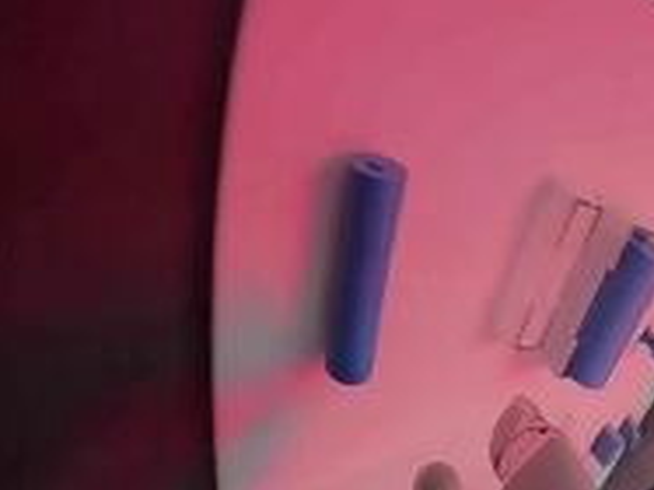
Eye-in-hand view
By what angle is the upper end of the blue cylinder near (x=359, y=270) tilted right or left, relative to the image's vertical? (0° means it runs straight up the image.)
8° right

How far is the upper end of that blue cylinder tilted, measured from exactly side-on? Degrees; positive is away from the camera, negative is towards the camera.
-27

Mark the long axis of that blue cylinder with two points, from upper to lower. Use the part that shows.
(x=378, y=156) and (x=346, y=383)

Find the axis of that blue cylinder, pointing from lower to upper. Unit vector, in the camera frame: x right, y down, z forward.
x=0.11, y=-0.91, z=-0.41

